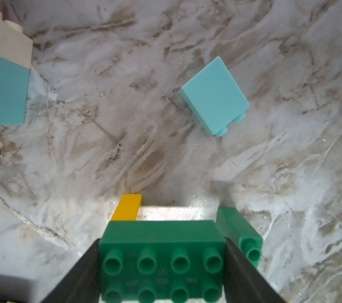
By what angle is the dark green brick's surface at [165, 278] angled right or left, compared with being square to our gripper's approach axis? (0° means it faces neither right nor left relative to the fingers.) 6 deg right.
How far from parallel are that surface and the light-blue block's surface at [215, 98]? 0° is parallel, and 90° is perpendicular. 6 deg.
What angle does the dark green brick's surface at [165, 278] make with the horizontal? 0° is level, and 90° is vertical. 5 deg.
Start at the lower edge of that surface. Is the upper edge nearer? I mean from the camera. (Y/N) Y
